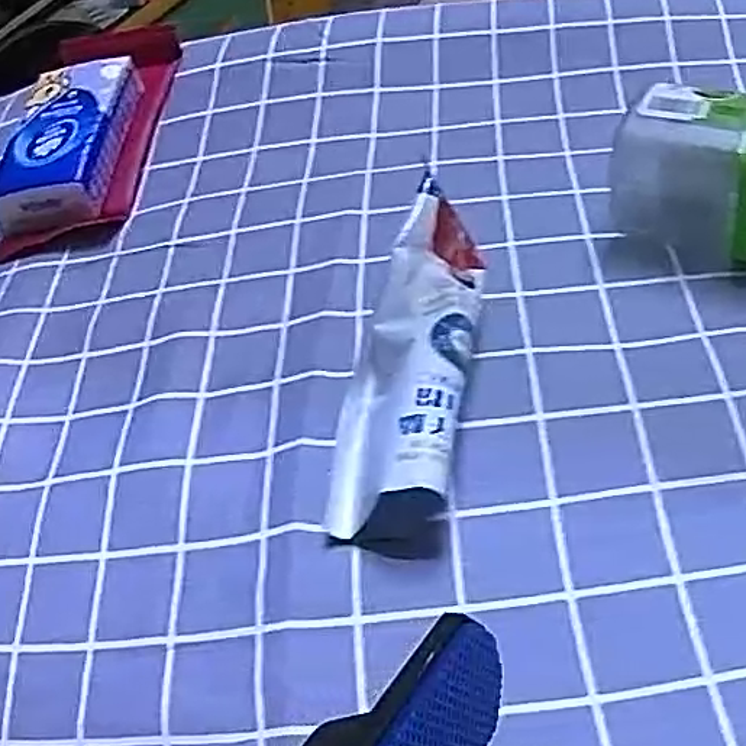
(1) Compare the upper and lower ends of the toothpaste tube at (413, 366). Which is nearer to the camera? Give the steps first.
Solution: Ends: lower (380, 552); upper (458, 182)
Axis, upper to lower (right, down, forward): x=-0.19, y=0.76, z=-0.62
Result: The lower end.
